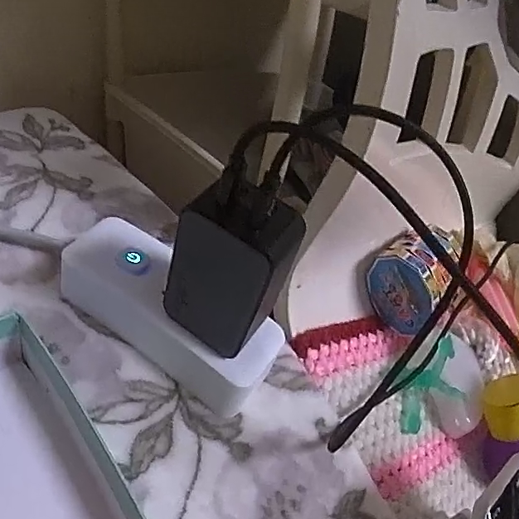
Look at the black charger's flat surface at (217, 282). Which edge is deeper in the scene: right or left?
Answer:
Left
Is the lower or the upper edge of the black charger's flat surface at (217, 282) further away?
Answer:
Lower
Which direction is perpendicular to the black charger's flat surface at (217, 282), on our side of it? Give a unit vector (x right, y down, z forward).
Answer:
(-0.42, 0.51, -0.75)
